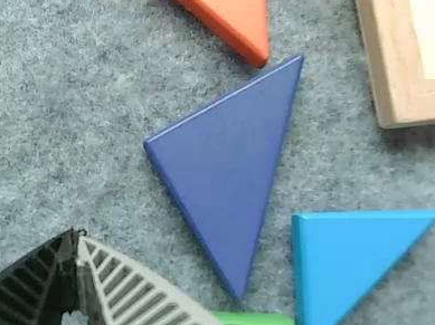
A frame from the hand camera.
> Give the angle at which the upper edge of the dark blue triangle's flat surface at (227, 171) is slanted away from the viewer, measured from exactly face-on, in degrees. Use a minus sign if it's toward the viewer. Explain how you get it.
Normal (right, down, forward): x=0.15, y=-0.11, z=-0.98
Result: 6
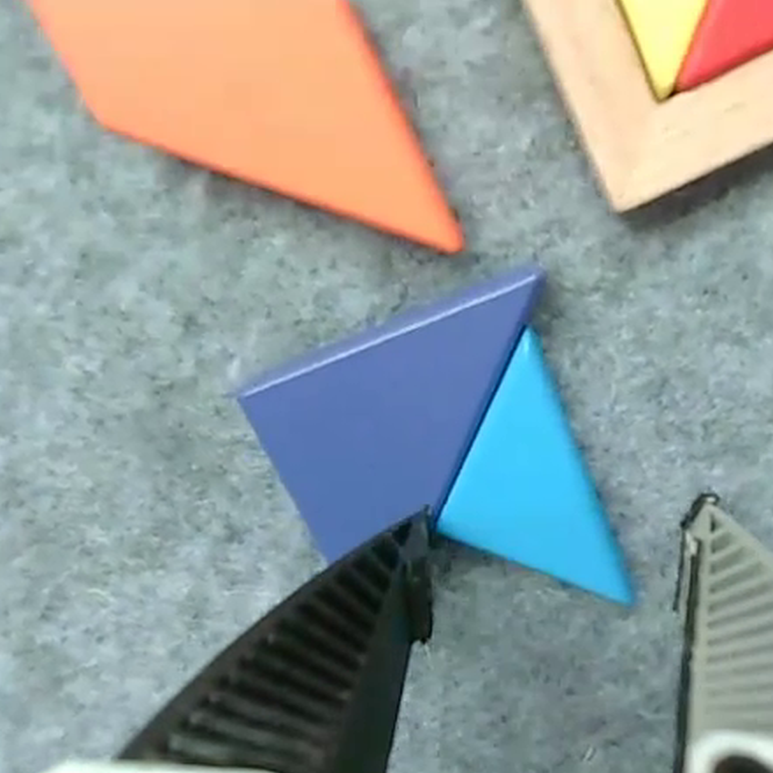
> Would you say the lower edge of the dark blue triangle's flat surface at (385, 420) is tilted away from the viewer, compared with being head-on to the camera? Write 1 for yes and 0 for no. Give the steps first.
Normal (right, down, forward): x=-0.14, y=0.32, z=-0.94
Result: 1
